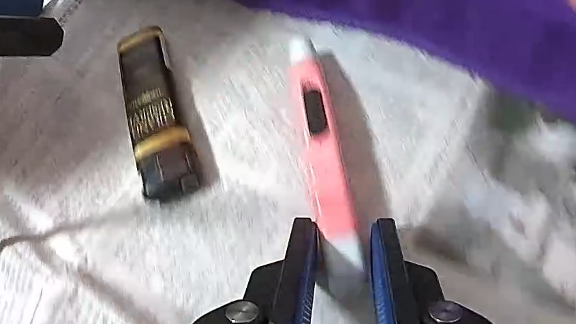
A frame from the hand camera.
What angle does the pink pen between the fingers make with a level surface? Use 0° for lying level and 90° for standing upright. 2 degrees
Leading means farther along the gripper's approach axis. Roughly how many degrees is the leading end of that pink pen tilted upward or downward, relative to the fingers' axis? 47 degrees up
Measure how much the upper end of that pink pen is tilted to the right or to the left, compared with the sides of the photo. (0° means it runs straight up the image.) 12 degrees left
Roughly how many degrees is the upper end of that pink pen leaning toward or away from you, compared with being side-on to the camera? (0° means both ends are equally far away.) 24 degrees away
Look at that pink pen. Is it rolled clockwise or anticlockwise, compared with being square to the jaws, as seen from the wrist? anticlockwise
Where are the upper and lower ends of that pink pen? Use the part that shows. (299, 38) and (353, 293)
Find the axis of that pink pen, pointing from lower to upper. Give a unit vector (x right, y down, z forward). (-0.15, -0.90, 0.40)
